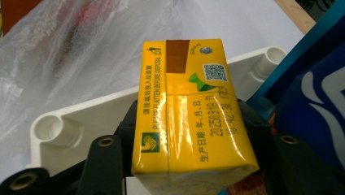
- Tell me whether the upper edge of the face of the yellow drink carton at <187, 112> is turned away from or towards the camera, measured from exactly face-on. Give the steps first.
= Normal (right, down, forward): [-0.09, -0.49, -0.87]
Result: Away from the camera.
